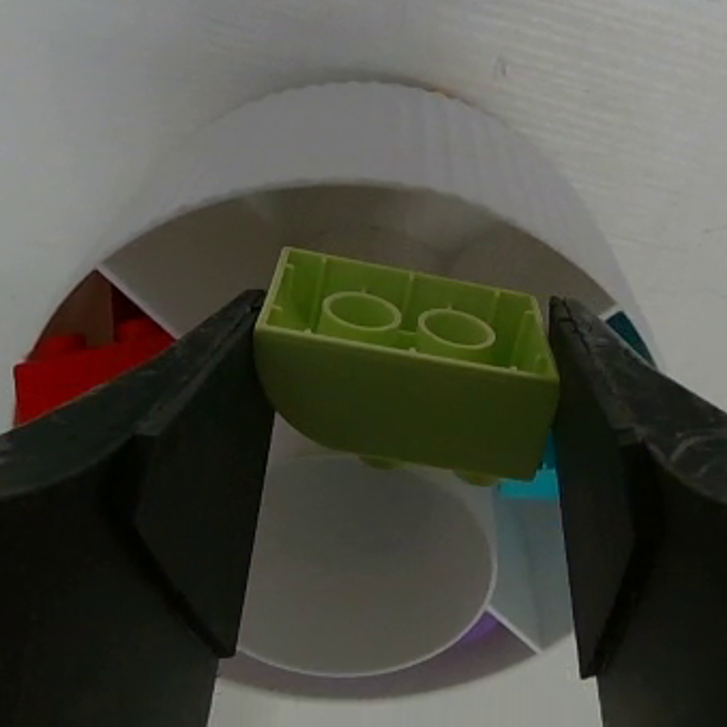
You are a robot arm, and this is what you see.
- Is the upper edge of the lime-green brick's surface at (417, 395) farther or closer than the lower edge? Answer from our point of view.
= closer
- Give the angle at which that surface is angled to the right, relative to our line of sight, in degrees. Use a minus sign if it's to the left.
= -5
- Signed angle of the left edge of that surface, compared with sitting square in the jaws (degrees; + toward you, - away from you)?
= -2
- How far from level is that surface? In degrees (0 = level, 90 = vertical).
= 5°
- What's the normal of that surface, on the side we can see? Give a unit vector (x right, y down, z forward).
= (-0.13, 0.60, -0.79)
